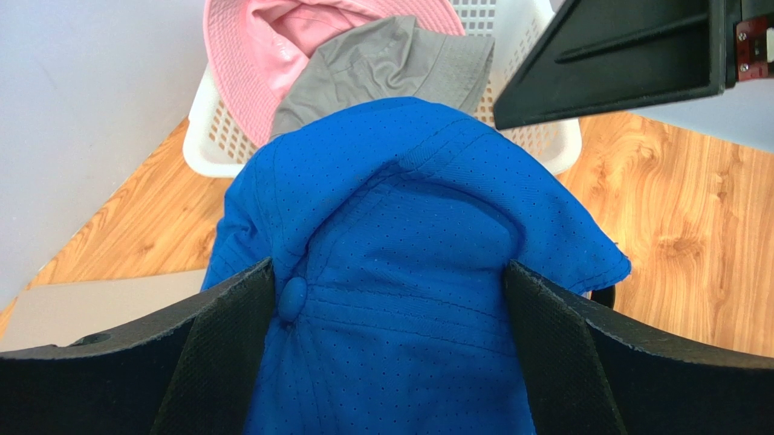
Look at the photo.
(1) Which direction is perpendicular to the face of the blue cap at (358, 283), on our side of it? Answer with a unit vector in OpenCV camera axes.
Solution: (-0.09, -0.17, -0.98)
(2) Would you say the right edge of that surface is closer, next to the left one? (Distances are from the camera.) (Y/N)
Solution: Y
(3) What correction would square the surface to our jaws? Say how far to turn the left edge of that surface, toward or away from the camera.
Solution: Turn it 4 degrees toward the camera
